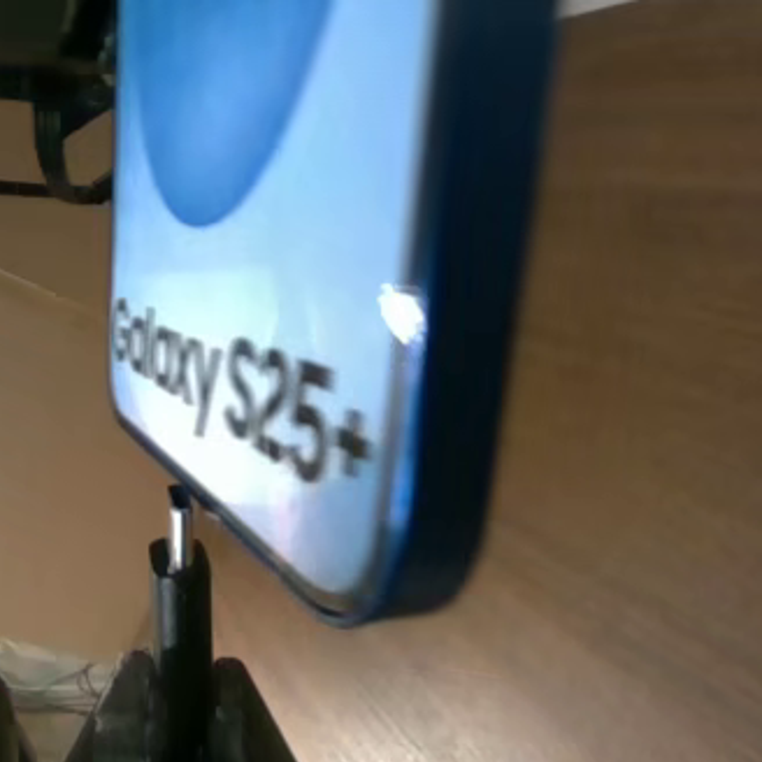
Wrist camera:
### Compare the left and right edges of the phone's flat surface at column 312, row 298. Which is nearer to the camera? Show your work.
Normal (right, down, forward): x=-0.83, y=0.01, z=-0.56
Result: the right edge

